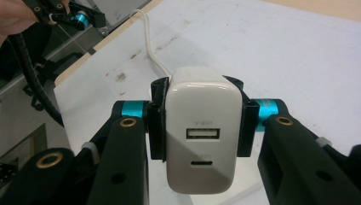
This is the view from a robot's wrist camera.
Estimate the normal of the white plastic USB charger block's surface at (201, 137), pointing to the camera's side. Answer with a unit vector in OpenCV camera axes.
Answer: (-0.01, 0.28, -0.96)
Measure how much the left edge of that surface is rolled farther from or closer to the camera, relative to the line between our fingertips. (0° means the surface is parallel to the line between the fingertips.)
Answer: 1° farther from the camera
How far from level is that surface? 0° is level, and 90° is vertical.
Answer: 53°
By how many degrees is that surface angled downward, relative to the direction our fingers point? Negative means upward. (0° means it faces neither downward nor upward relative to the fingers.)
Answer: -2
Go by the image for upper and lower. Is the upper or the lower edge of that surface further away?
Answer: the lower edge
